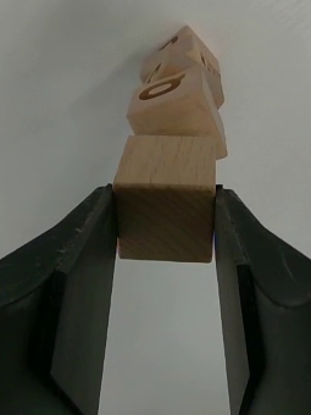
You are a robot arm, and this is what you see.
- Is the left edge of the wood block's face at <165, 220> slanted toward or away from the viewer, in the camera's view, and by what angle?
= Away from the viewer by 7 degrees
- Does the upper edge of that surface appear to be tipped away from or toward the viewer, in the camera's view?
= Toward the viewer
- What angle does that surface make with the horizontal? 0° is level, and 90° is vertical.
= 4 degrees
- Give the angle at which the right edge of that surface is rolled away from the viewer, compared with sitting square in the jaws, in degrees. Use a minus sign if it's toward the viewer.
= -4
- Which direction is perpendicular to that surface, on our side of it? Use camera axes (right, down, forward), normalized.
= (-0.11, 0.60, -0.80)
